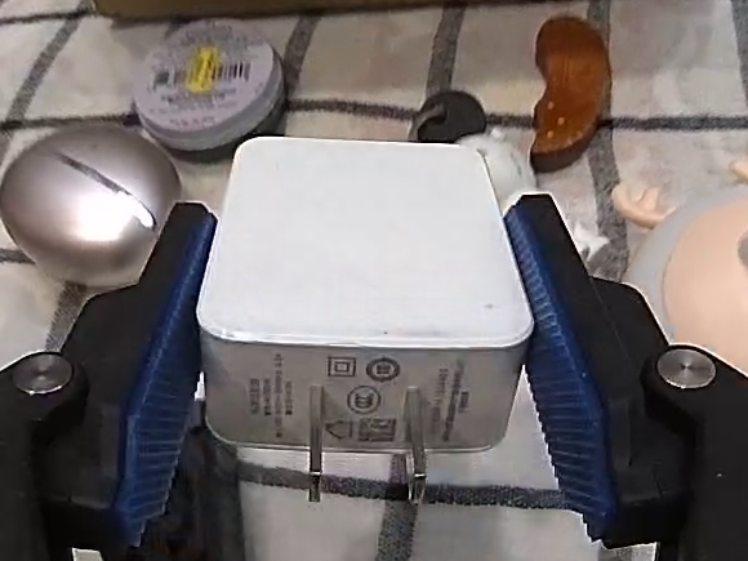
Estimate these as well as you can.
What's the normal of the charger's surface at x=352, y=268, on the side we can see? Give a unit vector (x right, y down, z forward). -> (0.05, -0.67, -0.74)
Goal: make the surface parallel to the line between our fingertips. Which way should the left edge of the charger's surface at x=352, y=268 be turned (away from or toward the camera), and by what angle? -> Turn it 2° away from the camera.
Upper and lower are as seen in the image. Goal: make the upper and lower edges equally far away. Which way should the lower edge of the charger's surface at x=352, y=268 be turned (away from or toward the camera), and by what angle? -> Turn it 43° away from the camera.
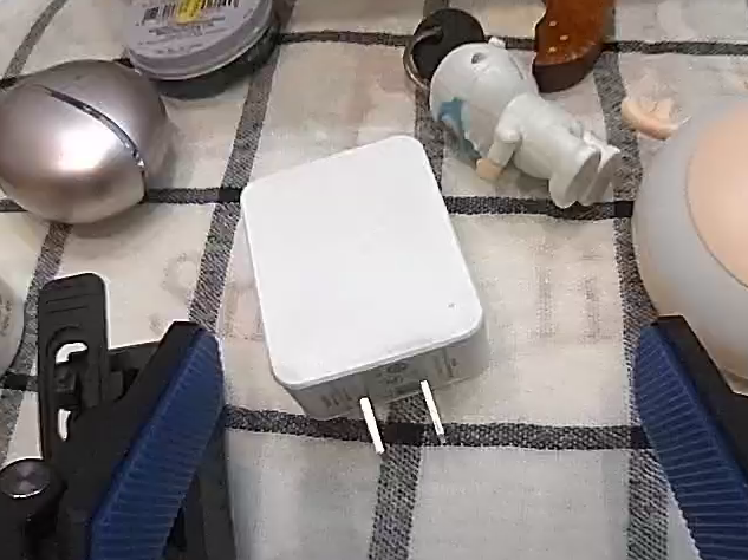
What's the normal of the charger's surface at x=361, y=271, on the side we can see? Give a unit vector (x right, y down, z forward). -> (-0.18, -0.47, -0.87)
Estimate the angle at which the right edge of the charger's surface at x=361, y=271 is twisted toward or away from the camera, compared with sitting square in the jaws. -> 7° toward the camera.
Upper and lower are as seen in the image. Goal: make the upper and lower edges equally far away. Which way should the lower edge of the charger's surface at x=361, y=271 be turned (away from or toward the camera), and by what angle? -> Turn it 29° away from the camera.
